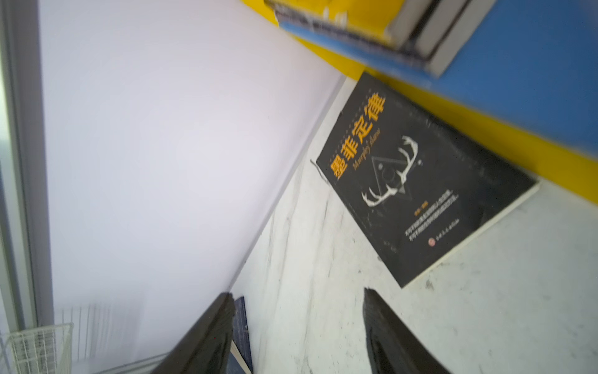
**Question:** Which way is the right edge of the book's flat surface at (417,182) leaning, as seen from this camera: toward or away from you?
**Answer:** toward

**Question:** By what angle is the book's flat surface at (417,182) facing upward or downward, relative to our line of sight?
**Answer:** 2° up

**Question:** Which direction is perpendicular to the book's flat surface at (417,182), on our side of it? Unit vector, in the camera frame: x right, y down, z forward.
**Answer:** (-0.82, -0.02, -0.57)

